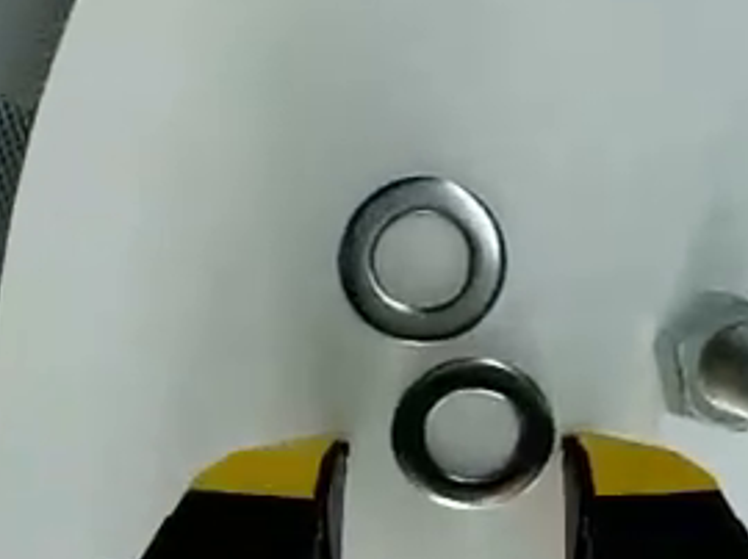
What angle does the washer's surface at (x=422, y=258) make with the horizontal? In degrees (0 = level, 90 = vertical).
0°
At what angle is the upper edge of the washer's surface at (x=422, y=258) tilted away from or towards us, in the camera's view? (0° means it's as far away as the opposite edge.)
1° towards us
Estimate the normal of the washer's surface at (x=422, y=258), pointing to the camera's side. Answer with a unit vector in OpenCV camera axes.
x=-0.13, y=0.05, z=-0.99
